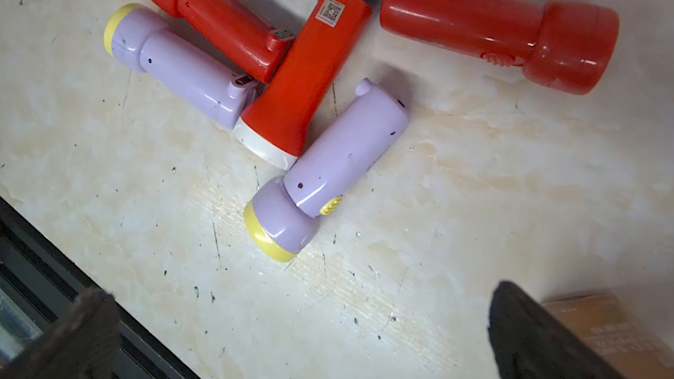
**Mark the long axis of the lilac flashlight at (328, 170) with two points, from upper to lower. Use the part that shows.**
(394, 97) and (259, 246)

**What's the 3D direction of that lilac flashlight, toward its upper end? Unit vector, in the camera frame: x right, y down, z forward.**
x=0.70, y=-0.69, z=-0.20

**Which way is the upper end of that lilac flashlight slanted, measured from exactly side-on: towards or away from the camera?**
towards

